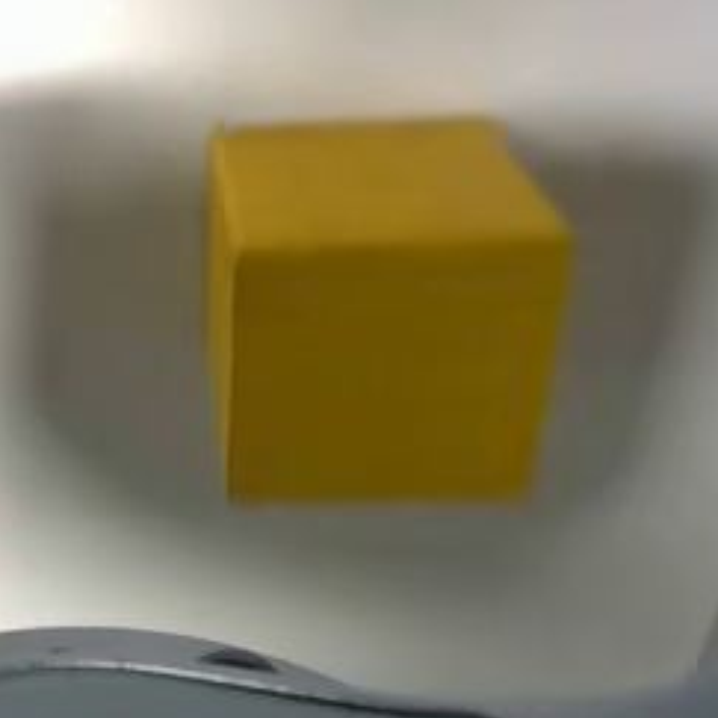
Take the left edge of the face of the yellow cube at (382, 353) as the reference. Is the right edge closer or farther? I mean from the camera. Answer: farther
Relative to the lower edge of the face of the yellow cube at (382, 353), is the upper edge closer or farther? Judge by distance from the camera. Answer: closer
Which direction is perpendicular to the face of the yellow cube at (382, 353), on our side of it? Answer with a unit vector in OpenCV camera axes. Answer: (0.18, 0.52, -0.83)
